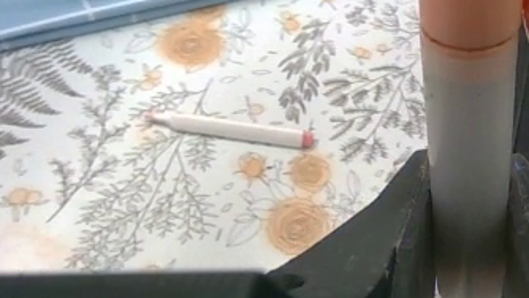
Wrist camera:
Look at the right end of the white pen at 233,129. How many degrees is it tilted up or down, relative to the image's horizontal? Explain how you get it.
Ends: right 314,140; left 146,117
Result: 8° down.

